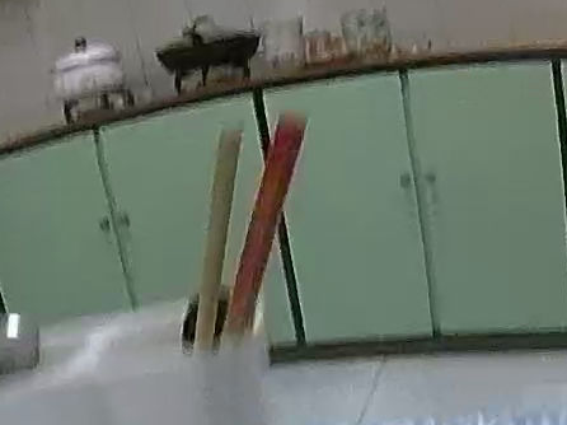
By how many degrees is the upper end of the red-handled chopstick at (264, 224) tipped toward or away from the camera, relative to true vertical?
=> toward by 21°
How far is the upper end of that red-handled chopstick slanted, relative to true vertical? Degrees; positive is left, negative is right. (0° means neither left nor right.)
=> -23
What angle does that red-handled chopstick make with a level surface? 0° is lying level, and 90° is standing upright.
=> 60°
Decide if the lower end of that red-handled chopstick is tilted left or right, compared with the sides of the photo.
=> left
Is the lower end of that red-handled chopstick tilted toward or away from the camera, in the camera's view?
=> away
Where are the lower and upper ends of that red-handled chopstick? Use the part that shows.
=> (234, 335) and (294, 114)
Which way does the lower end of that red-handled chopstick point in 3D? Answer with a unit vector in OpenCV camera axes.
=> (-0.24, 0.86, 0.44)
